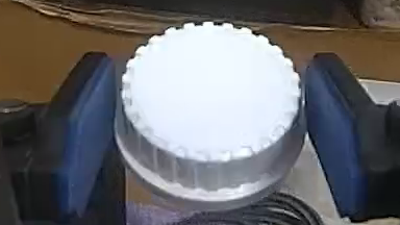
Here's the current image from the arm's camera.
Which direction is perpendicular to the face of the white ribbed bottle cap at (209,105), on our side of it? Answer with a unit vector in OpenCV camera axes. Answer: [-0.03, -0.59, -0.81]
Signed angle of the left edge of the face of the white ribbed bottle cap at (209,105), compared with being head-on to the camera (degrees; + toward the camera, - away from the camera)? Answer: -2
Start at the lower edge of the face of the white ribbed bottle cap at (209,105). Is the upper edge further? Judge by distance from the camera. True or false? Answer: true
